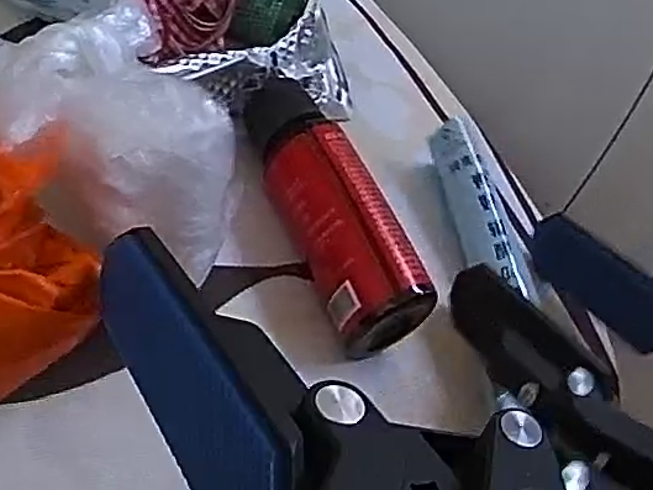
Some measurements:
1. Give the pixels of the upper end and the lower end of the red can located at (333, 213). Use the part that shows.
(263, 86) and (393, 344)
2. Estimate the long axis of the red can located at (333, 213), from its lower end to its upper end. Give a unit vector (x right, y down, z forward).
[-0.44, -0.80, 0.40]
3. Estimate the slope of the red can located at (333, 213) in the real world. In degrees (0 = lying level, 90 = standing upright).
2 degrees
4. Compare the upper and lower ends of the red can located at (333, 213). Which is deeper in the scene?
The upper end
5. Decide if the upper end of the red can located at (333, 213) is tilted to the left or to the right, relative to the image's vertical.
To the left
